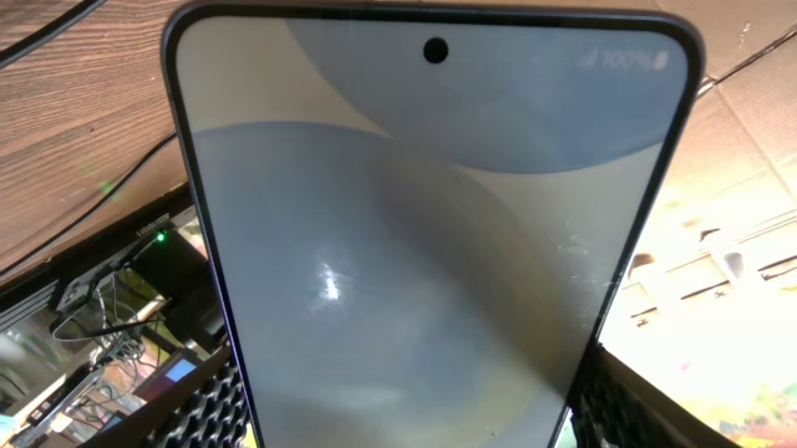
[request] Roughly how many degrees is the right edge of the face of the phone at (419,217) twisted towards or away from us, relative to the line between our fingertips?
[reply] towards by 2°
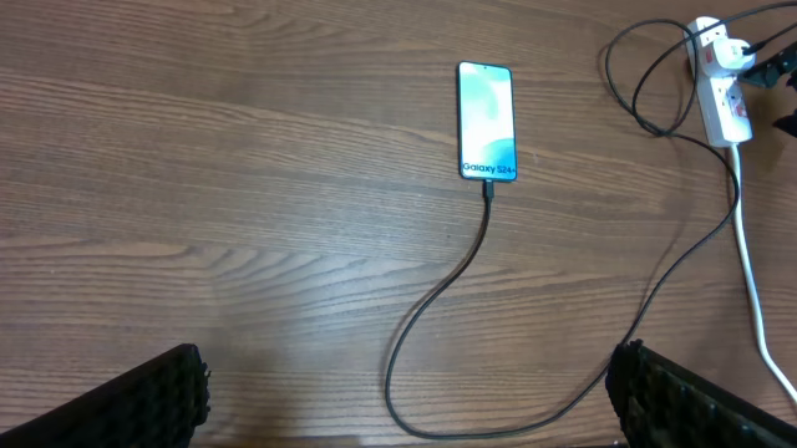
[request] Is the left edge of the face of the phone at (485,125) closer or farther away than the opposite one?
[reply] closer
